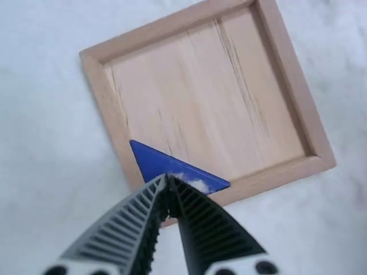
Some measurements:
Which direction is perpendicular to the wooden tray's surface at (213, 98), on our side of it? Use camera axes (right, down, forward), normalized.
(-0.05, 0.08, -1.00)

